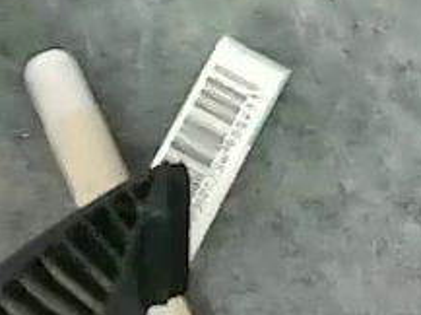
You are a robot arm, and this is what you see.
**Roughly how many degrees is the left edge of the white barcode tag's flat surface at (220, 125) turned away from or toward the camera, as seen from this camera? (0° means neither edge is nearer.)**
Away by 5 degrees.

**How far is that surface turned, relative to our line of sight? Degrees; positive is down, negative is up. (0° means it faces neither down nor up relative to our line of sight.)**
-3

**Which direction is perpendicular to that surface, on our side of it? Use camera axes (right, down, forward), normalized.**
(-0.11, -0.02, -0.99)

